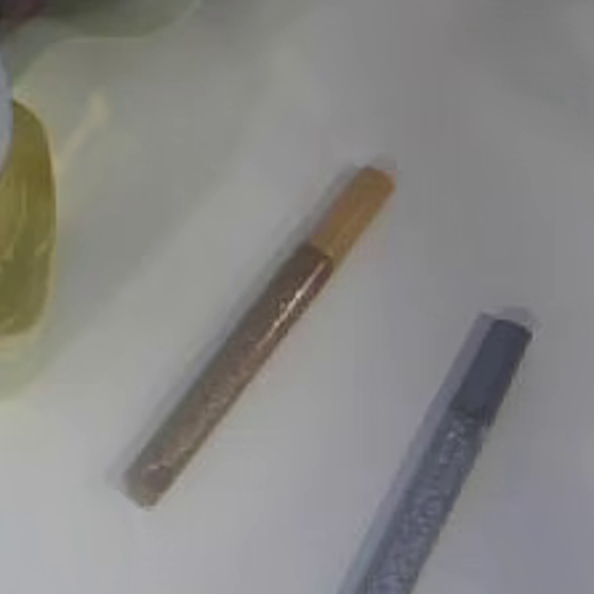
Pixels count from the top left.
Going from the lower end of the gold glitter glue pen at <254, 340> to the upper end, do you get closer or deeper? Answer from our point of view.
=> Deeper.
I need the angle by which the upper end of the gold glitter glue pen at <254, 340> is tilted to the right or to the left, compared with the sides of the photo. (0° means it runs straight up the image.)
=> To the right by 37 degrees.
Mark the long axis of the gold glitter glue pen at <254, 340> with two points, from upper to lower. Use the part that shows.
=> <383, 171> and <133, 498>
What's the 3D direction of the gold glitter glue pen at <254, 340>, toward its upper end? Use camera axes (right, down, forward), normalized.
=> [0.57, -0.77, 0.27]
